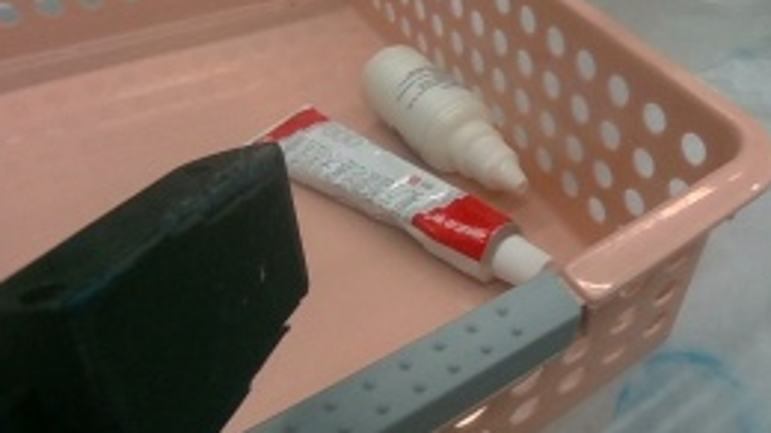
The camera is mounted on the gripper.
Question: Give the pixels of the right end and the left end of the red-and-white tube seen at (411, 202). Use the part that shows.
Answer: (540, 274) and (268, 123)

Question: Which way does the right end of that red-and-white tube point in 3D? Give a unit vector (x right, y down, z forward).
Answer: x=0.67, y=0.41, z=-0.62

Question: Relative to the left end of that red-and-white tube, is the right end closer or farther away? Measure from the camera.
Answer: Closer

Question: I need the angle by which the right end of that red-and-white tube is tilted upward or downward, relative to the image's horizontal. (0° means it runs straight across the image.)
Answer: Downward by 29°

